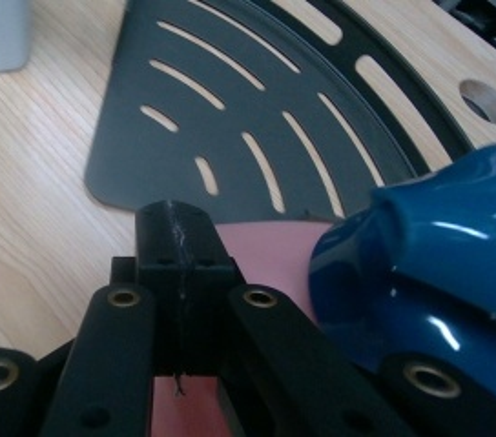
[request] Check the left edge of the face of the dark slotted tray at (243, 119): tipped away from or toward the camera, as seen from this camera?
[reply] toward the camera
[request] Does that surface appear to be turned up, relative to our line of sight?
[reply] yes
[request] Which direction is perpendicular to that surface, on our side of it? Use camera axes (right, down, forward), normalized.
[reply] x=0.46, y=-0.43, z=-0.77
